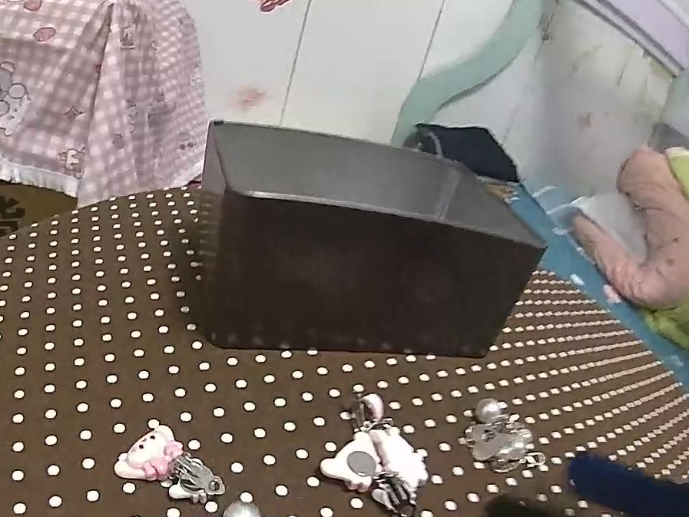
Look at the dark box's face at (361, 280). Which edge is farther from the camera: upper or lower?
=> Lower
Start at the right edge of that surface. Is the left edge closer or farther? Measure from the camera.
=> Closer
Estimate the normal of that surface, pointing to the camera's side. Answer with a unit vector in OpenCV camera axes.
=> x=0.28, y=0.54, z=-0.79
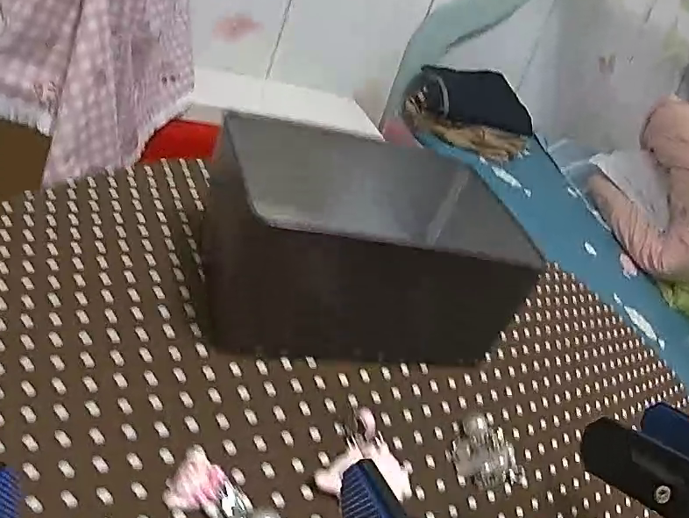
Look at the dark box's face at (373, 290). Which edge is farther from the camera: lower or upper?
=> Lower
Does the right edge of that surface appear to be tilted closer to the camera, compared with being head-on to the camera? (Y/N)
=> N
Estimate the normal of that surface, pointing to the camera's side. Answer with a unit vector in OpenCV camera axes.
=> x=0.26, y=0.63, z=-0.73
